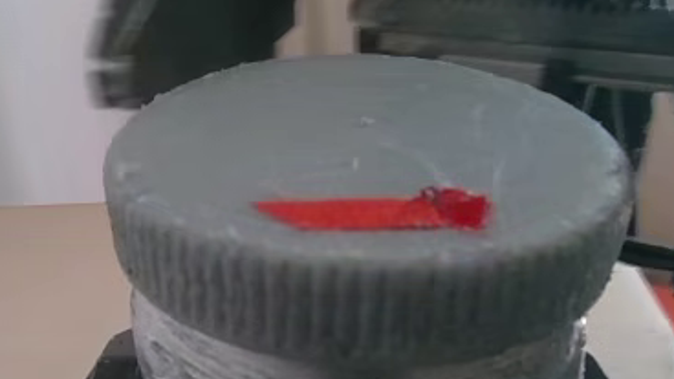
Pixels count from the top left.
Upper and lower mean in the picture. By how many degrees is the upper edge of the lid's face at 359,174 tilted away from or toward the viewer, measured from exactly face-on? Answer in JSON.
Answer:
{"direction": "away", "degrees": 62}
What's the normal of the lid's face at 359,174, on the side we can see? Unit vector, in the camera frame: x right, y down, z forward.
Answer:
[0.05, -0.87, -0.49]
